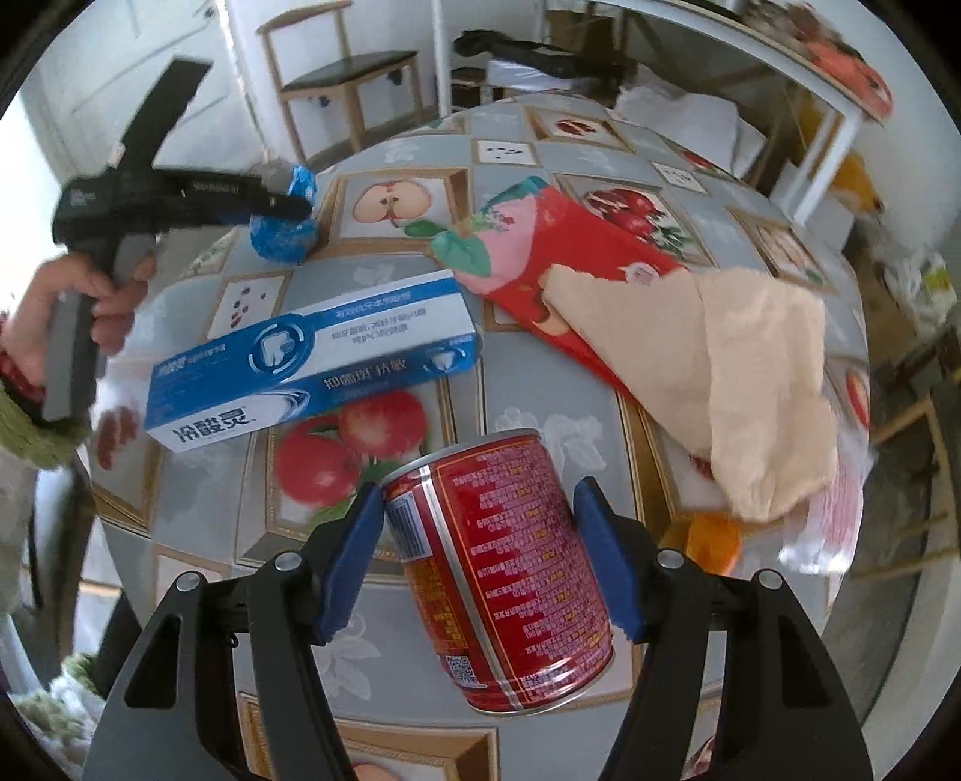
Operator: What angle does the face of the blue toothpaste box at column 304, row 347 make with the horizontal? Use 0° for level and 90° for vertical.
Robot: 1°
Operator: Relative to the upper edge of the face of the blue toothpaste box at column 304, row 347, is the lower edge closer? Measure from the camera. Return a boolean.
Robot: True
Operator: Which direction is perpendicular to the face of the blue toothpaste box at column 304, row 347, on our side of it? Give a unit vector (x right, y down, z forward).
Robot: [0.02, -0.45, -0.89]
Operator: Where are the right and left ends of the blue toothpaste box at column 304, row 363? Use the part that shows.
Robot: column 474, row 316 and column 142, row 422
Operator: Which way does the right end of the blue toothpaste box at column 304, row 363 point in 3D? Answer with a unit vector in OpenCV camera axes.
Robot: [0.95, -0.26, 0.15]
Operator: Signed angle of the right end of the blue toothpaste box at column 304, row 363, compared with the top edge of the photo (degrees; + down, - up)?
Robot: -18
